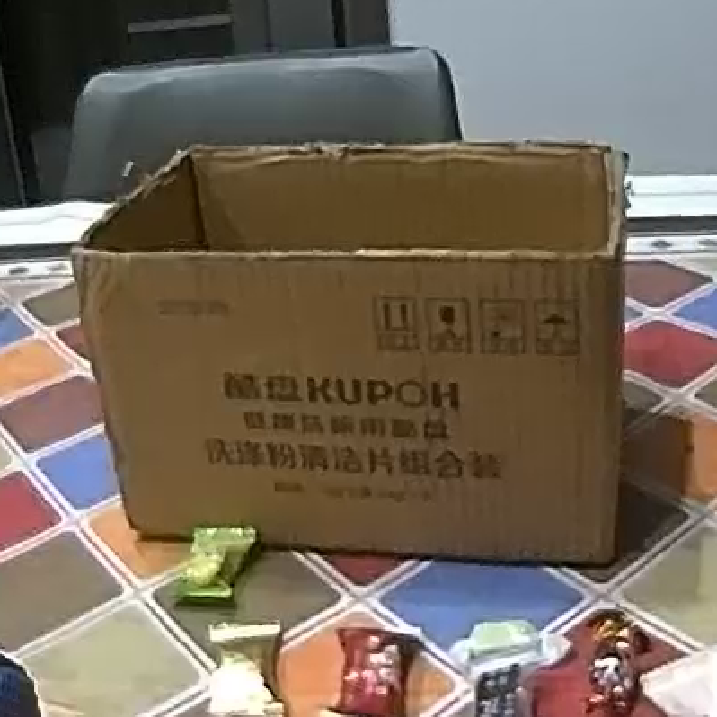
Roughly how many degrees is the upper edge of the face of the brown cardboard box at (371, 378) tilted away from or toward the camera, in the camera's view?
31° toward the camera
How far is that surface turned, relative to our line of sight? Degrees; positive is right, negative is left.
-15
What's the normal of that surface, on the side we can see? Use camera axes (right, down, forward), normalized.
(-0.24, 0.49, -0.84)
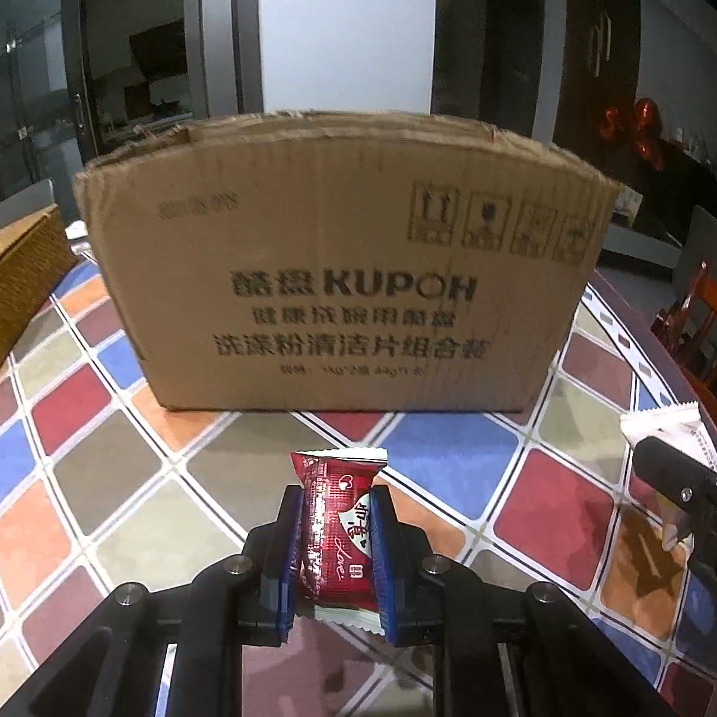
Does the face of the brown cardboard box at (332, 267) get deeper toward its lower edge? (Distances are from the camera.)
yep
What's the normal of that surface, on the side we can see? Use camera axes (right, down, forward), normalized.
(0.03, 0.69, -0.72)
